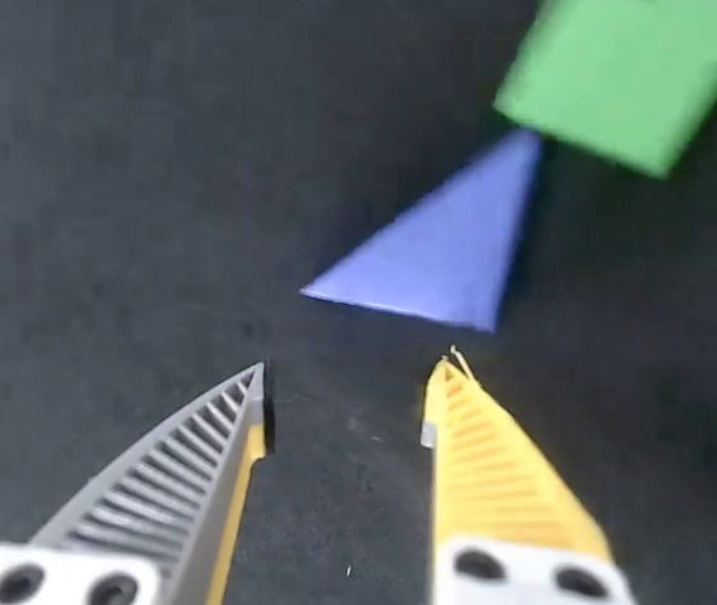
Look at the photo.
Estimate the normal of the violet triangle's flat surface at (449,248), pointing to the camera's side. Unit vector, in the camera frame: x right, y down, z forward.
(-0.25, 0.20, -0.95)

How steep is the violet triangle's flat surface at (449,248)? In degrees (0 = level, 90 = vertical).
1 degree

